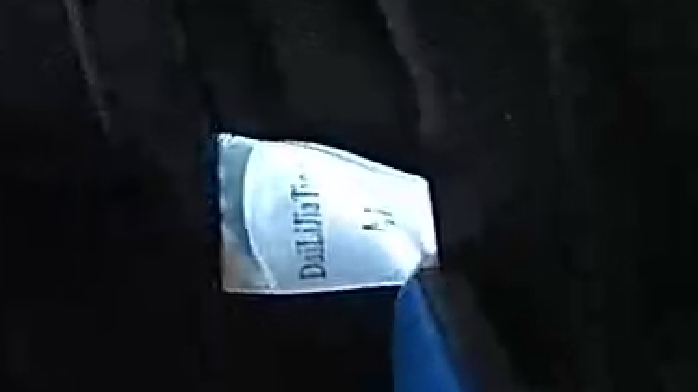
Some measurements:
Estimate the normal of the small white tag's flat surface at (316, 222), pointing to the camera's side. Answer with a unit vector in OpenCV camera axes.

(0.22, -0.20, -0.95)

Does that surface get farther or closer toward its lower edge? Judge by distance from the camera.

closer

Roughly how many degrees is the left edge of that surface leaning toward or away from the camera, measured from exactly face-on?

toward by 11 degrees

